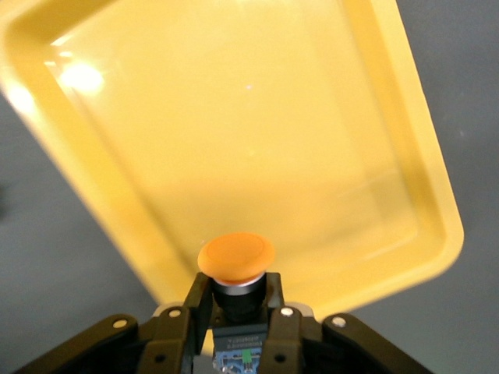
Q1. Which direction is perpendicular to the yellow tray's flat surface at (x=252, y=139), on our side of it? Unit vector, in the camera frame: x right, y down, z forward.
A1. (0.00, 0.31, -0.95)

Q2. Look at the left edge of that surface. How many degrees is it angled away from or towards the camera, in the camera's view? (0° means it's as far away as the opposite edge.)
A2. Towards by 1 degree

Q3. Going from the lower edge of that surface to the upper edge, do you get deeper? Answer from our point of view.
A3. No

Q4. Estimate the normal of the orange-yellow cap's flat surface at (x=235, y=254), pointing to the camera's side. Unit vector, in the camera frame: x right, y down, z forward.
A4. (-0.10, -0.89, -0.44)

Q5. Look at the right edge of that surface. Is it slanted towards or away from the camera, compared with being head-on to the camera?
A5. Towards

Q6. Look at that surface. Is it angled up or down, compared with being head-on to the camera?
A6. Up

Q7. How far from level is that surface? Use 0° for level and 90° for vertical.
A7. 83 degrees

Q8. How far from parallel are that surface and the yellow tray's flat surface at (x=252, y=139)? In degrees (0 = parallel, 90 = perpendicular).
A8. 82 degrees

